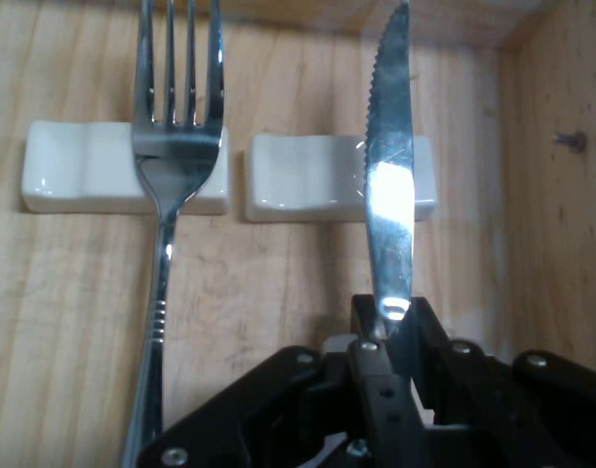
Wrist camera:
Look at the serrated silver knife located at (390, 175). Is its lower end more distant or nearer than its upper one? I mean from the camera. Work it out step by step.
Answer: Ends: lower (394, 337); upper (386, 4)
Axis, upper to lower (right, down, forward): [0.00, 0.98, -0.18]
Result: nearer
